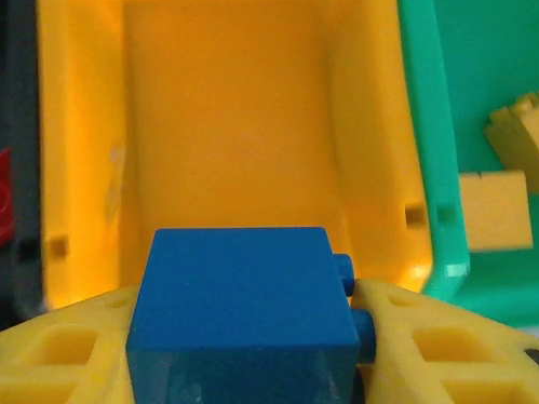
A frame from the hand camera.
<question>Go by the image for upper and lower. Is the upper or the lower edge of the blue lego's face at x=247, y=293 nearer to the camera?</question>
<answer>Lower.</answer>
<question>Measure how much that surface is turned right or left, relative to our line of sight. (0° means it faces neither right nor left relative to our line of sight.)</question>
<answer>1° right.</answer>
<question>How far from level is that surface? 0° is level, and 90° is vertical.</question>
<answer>62°.</answer>
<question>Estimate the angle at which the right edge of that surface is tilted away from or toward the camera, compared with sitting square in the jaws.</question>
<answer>2° away.</answer>
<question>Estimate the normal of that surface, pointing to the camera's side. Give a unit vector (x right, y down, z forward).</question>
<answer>(0.04, -0.87, -0.50)</answer>
